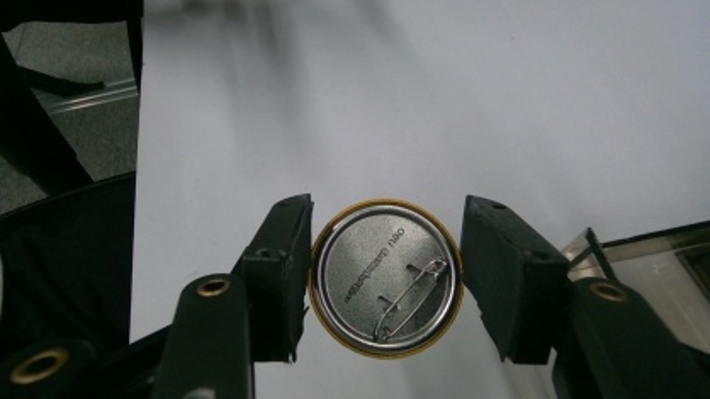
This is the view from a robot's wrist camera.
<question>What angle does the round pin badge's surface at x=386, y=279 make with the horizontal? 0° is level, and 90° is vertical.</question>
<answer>13 degrees</answer>
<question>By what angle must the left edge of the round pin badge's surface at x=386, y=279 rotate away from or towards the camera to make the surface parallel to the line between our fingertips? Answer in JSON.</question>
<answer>{"turn": "towards", "degrees": 1}</answer>
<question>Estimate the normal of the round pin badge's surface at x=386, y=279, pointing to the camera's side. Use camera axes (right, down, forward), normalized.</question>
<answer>[0.00, -0.26, -0.96]</answer>
